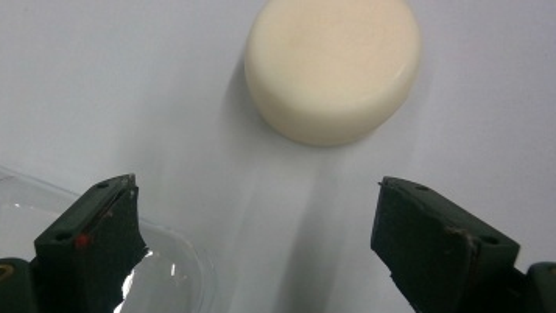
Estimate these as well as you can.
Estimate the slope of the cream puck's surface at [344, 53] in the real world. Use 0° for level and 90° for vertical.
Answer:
2°
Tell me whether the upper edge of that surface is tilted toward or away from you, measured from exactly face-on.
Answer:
away
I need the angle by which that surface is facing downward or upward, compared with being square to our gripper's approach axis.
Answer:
up by 29°
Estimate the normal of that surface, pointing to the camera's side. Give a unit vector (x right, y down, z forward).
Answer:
(0.00, -0.28, -0.96)
